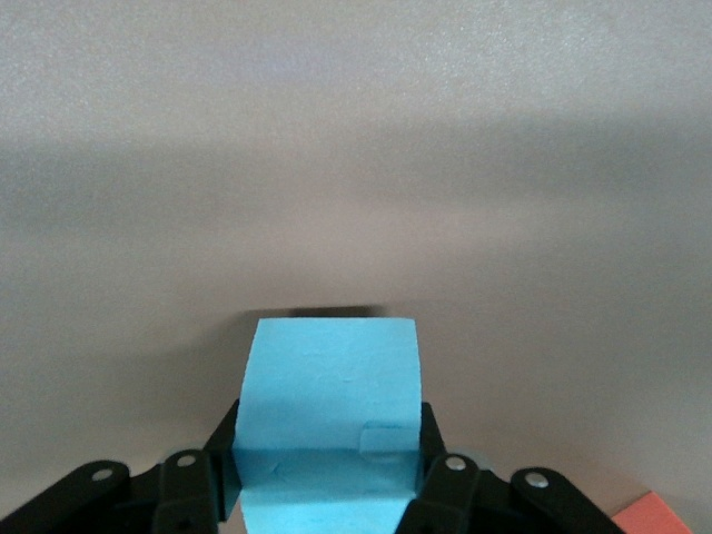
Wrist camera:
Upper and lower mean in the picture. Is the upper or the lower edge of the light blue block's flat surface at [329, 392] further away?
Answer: upper
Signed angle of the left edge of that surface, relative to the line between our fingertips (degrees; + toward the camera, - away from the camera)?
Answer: 0
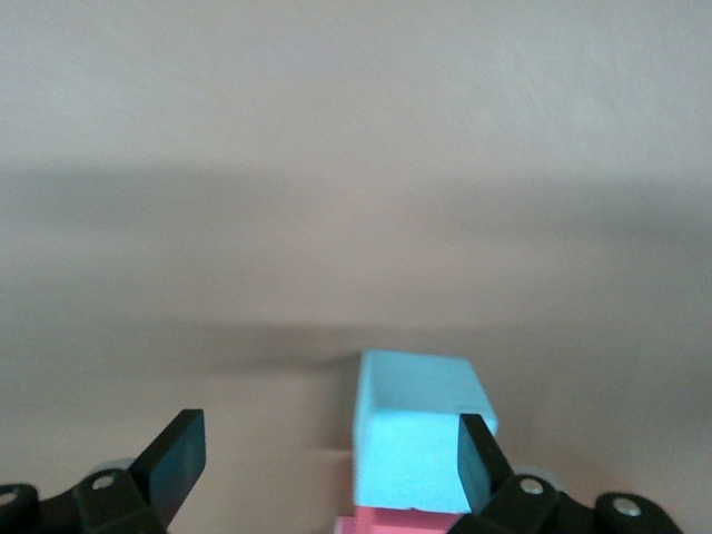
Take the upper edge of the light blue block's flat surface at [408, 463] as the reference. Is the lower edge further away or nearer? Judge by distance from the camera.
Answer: further away
